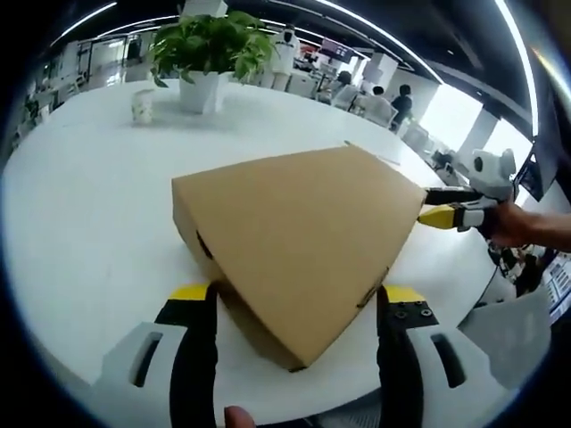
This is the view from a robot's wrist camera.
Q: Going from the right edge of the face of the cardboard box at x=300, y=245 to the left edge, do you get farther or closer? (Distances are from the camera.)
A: closer
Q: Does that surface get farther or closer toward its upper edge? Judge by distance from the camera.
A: farther
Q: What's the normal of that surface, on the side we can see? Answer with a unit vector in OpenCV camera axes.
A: [0.24, -0.68, -0.69]
